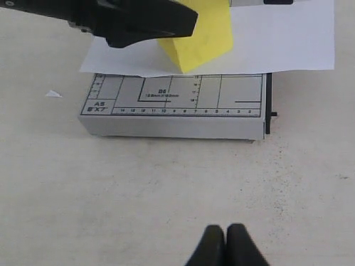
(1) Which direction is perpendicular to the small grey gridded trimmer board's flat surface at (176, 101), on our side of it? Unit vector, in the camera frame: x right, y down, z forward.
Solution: (-0.22, -0.57, -0.79)
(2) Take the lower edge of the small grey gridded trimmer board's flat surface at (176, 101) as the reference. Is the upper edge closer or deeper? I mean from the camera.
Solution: deeper
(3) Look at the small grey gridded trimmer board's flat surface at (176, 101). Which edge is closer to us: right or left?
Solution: right
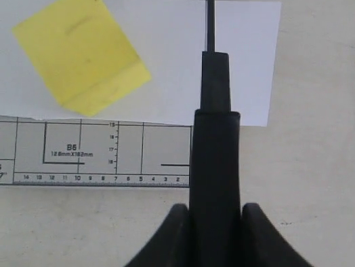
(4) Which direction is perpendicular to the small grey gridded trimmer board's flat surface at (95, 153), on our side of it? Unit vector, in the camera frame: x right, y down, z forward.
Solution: (-0.08, -0.08, -0.99)
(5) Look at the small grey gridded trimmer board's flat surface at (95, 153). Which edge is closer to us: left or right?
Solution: right
